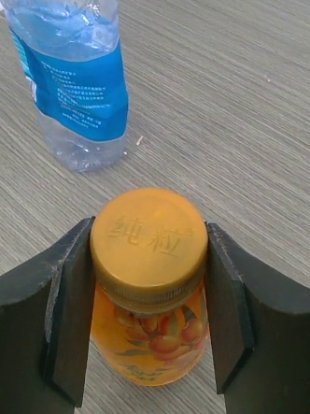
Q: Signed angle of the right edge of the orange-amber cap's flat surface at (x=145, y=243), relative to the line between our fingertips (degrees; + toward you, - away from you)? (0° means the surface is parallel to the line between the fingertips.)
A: -1
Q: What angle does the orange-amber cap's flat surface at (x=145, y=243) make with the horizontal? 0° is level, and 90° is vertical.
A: 2 degrees
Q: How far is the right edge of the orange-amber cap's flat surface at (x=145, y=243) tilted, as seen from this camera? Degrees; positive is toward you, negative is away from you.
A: 0
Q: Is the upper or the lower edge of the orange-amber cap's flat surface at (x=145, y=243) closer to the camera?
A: Lower
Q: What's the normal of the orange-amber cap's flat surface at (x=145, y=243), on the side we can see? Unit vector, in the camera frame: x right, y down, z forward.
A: x=0.02, y=-0.55, z=-0.84
